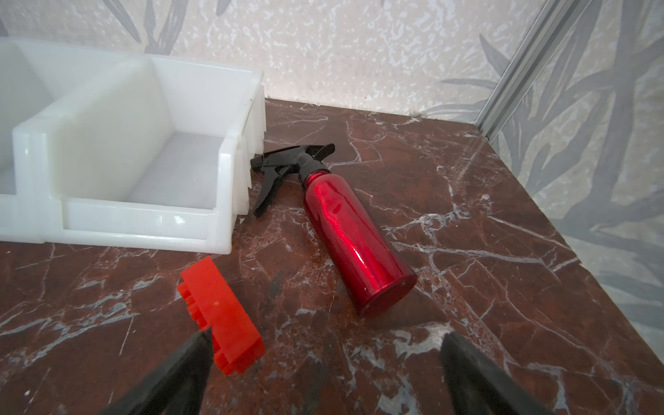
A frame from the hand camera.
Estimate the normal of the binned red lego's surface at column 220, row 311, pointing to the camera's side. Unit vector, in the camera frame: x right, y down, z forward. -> [0.15, -0.67, -0.73]
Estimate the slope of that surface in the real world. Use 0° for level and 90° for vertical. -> 1°
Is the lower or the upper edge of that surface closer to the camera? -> lower
